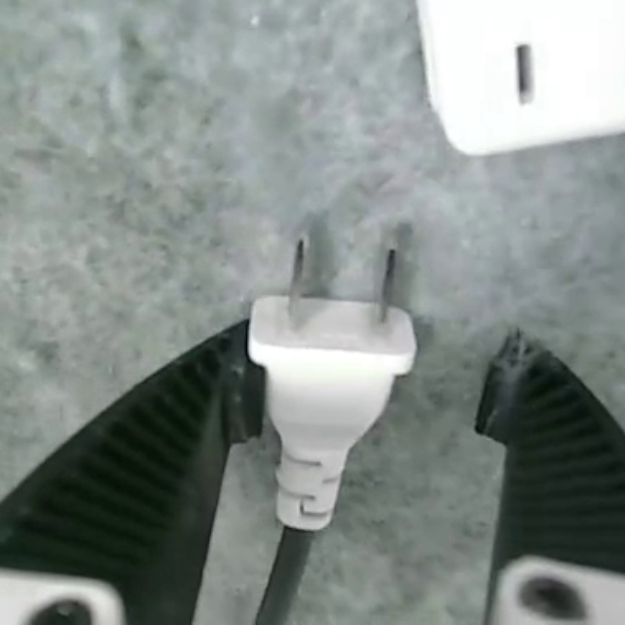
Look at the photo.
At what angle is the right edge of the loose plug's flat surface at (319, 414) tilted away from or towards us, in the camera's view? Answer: 7 degrees towards.
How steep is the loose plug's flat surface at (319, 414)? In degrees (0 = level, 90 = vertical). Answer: 4 degrees.
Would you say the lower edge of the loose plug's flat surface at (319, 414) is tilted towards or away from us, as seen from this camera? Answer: Away.
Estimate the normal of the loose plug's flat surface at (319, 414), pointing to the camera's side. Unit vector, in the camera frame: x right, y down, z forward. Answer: x=-0.09, y=0.60, z=-0.79
